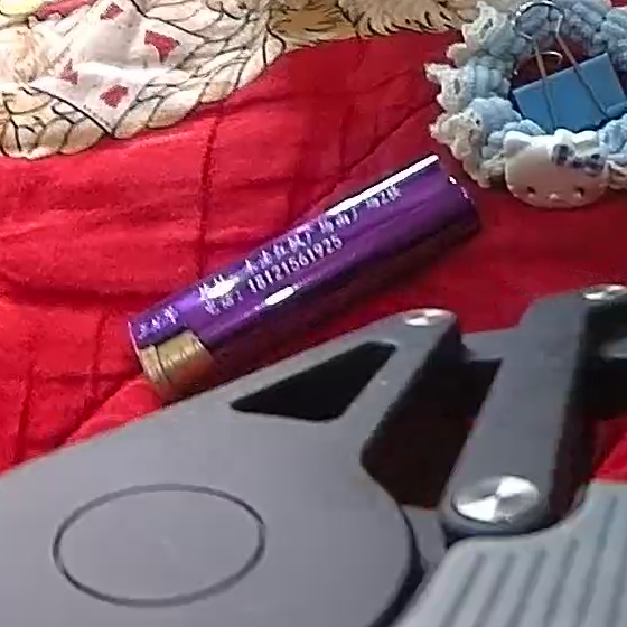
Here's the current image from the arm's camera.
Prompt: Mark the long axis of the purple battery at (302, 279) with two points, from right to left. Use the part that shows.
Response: (462, 182) and (146, 376)

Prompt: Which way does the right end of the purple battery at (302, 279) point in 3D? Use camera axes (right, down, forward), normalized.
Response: [0.85, -0.53, 0.01]

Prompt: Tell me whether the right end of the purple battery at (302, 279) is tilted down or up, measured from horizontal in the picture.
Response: up

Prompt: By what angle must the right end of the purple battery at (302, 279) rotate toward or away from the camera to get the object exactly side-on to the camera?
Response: turn it toward the camera by 1°

